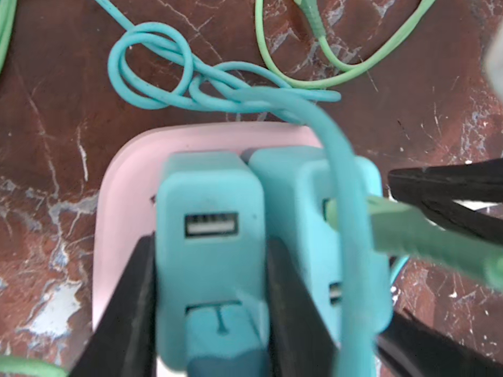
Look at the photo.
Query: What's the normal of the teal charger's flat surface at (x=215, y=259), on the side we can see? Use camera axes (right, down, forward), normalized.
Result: (0.19, 0.14, -0.97)
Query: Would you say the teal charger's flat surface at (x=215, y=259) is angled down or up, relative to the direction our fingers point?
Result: Up.
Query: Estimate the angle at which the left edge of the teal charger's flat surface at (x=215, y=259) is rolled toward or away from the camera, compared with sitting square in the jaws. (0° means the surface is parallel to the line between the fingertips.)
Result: Toward by 5°.
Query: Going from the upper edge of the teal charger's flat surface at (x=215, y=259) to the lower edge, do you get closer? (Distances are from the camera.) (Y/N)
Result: N
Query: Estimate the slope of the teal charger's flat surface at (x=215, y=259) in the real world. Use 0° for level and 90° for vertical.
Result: 8°.
